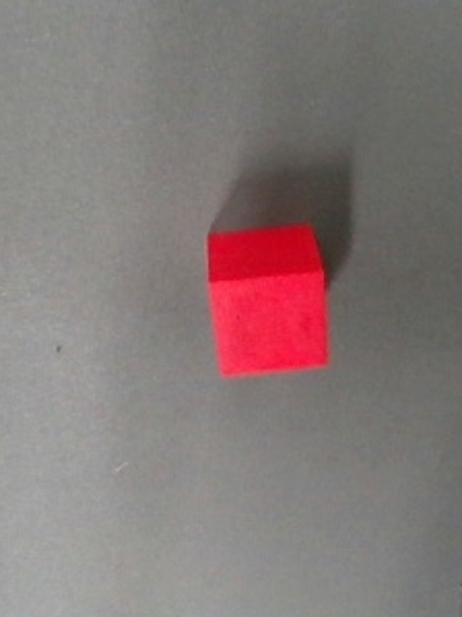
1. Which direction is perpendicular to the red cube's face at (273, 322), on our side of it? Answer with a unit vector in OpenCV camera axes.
(0.03, 0.48, -0.88)
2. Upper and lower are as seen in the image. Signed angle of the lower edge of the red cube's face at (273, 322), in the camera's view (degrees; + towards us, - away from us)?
-30
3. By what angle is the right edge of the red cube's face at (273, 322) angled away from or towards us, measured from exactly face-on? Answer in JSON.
{"direction": "away", "degrees": 5}
